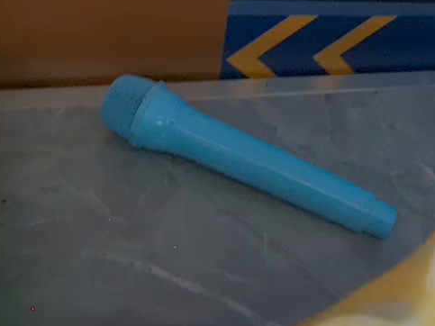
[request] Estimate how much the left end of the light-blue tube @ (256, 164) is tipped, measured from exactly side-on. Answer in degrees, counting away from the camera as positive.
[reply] 3
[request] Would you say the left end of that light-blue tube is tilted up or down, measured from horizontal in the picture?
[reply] up
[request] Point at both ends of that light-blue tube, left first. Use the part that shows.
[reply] (106, 94) and (393, 228)
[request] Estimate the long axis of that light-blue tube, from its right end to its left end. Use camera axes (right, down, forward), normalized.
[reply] x=-0.90, y=-0.42, z=0.11
